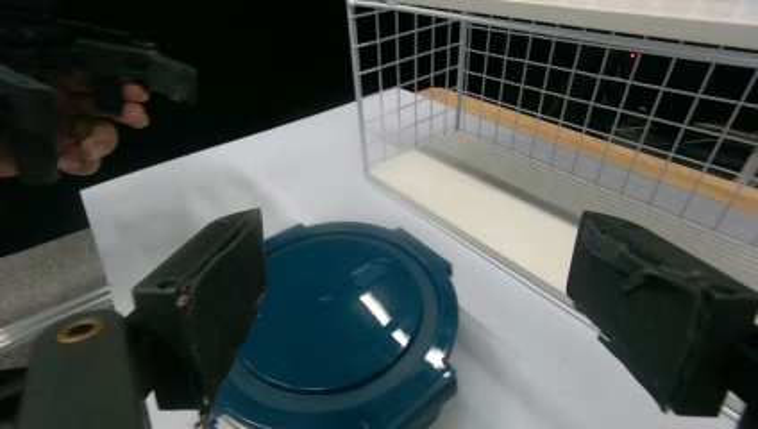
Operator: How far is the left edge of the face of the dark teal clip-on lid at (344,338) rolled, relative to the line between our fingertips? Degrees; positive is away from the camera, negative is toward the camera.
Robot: 2
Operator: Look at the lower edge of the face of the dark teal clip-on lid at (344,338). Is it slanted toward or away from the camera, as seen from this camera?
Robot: toward the camera
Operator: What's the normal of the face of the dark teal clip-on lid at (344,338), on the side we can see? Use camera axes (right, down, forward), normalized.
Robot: x=-0.03, y=-0.79, z=-0.61
